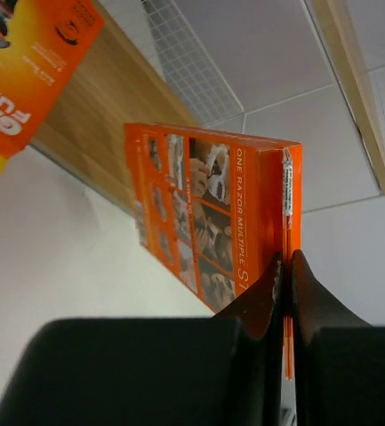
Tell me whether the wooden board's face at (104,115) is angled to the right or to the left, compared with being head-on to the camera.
to the right
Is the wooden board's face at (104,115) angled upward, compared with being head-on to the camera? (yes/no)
yes
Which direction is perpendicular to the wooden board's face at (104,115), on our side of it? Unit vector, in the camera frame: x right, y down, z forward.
[0.80, -0.21, -0.57]
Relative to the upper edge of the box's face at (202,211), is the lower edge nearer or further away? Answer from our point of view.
further away
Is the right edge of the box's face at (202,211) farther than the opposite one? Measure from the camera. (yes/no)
no
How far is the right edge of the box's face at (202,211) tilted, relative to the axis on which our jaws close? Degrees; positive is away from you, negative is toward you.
-46
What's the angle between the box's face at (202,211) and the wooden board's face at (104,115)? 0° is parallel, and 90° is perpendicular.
61 degrees
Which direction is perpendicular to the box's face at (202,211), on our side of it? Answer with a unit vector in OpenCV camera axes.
[-0.87, 0.21, -0.45]
